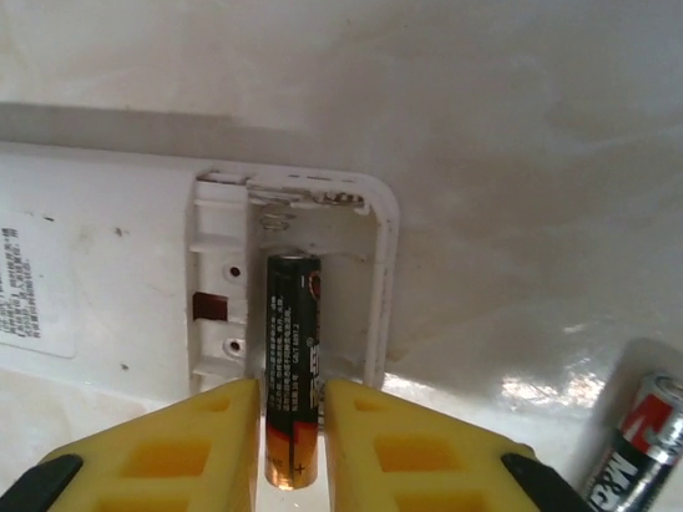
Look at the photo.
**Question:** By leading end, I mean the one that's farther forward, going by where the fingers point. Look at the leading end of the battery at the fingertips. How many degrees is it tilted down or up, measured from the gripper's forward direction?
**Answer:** Up by 73 degrees

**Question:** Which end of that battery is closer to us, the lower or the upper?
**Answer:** Upper

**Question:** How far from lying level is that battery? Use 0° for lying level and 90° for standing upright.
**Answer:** 6 degrees

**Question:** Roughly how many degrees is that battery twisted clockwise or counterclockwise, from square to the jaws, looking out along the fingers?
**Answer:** Clockwise by 1 degree

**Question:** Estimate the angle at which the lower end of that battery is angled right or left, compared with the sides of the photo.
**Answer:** Left by 1 degree

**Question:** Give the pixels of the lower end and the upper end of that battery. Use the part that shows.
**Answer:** (290, 489) and (293, 254)

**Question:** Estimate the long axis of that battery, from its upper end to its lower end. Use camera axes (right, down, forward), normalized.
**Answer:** x=-0.03, y=0.97, z=0.23

